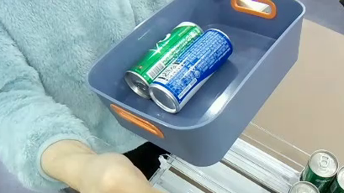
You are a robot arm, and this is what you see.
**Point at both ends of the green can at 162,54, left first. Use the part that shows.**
130,87 and 195,23

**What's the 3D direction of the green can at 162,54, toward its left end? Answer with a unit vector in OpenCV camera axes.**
(-0.59, 0.68, -0.42)

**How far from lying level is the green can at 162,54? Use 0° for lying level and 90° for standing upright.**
1 degree

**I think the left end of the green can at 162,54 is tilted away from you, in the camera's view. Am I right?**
No

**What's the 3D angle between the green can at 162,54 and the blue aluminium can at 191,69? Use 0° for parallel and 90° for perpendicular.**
2 degrees

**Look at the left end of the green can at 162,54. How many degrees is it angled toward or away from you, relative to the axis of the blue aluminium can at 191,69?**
0 degrees

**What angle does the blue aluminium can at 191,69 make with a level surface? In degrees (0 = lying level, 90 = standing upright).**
1 degree

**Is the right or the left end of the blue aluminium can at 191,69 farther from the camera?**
Right

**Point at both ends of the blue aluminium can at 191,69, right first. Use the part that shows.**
227,36 and 156,104

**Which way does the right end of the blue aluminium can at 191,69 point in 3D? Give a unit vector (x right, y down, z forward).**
(0.62, -0.66, 0.42)

